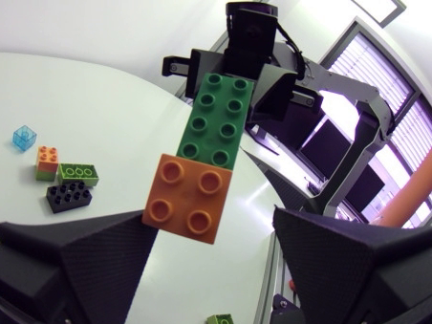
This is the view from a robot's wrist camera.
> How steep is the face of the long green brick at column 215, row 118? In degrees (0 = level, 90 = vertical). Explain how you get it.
Normal (right, down, forward): [-0.03, -0.30, -0.95]
Up: [0.61, -0.71, -0.35]
Result: 58 deg
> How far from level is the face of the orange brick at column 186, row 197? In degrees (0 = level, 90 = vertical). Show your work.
Normal (right, down, forward): [-0.07, -0.20, -0.98]
Up: [0.61, -0.71, -0.35]
Result: 64 deg
